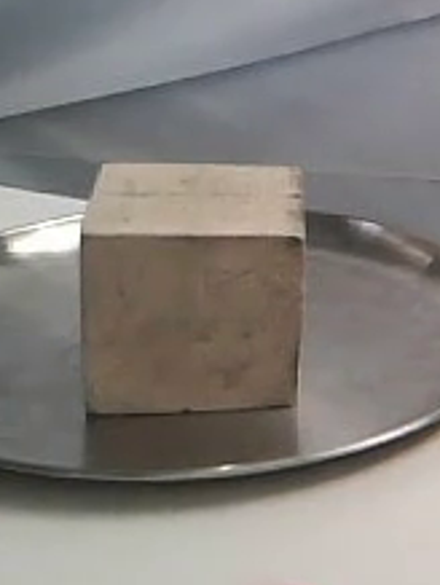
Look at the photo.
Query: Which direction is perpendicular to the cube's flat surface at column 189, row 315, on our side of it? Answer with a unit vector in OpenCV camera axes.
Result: x=-0.03, y=0.42, z=-0.91
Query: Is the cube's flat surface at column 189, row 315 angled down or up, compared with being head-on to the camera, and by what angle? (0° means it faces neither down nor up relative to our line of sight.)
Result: down by 26 degrees
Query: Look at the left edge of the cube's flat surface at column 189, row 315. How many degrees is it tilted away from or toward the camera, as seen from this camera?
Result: away by 3 degrees
